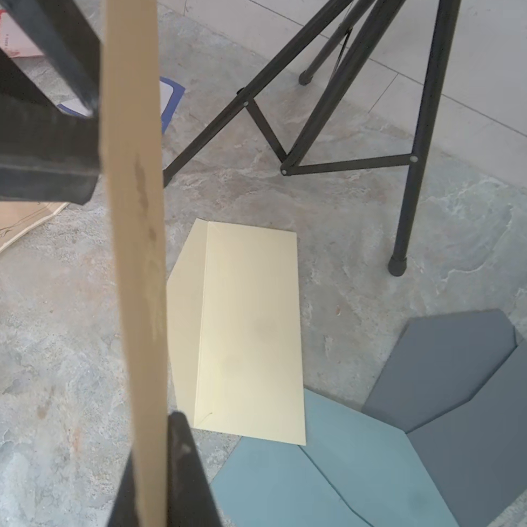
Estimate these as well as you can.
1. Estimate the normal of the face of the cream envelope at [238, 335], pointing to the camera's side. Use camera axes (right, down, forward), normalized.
x=0.31, y=-0.37, z=-0.88
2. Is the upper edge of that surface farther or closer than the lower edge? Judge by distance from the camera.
farther
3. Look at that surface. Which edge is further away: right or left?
right
